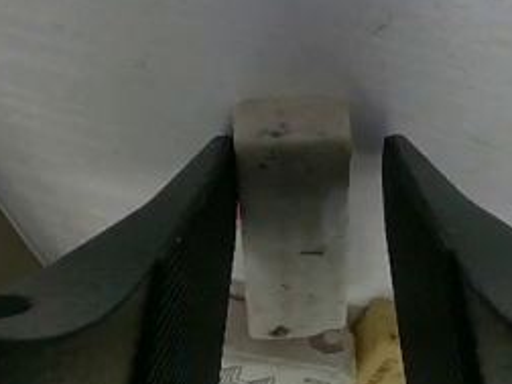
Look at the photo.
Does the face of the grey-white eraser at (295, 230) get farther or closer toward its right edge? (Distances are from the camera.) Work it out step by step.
Normal (right, down, forward): x=0.08, y=0.64, z=-0.76
Result: farther

